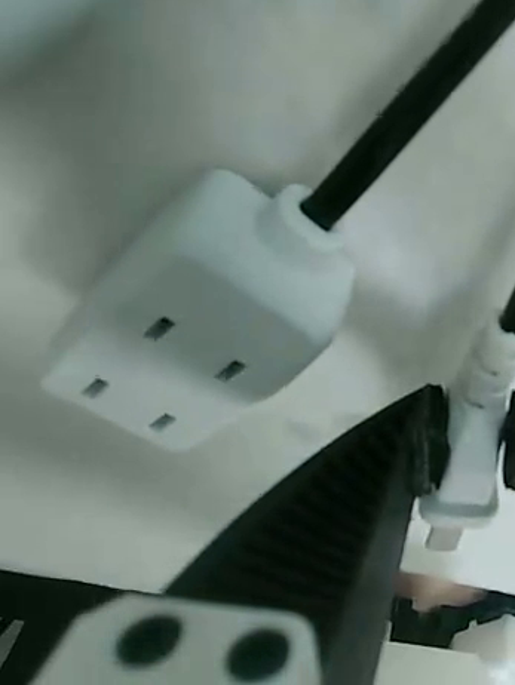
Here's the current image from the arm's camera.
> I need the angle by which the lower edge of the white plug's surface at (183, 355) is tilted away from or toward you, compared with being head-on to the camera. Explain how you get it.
Normal (right, down, forward): [-0.25, 0.67, -0.70]
Result: away by 46 degrees
